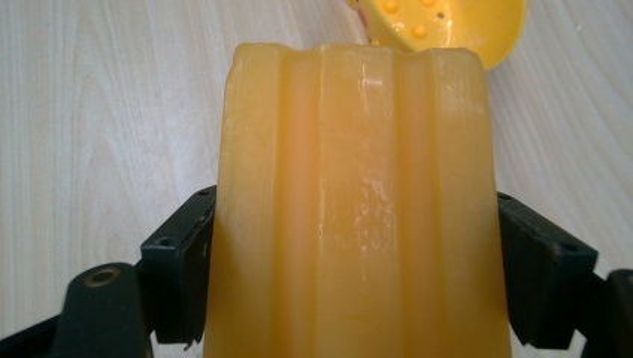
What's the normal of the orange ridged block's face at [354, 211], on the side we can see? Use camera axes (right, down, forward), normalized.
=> (0.01, -0.20, -0.98)
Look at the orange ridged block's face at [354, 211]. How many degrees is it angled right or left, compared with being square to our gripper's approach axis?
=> 0°
